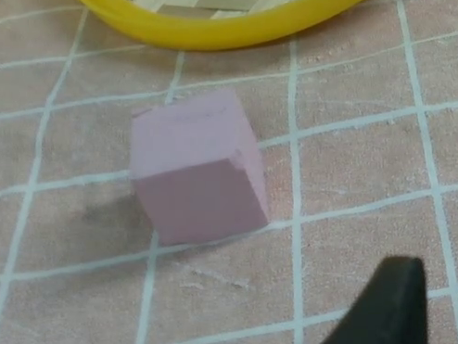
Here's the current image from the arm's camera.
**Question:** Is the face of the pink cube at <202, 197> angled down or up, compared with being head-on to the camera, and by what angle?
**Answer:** down by 47 degrees

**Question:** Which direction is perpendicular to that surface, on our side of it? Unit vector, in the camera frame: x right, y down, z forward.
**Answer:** (0.02, 0.71, -0.71)

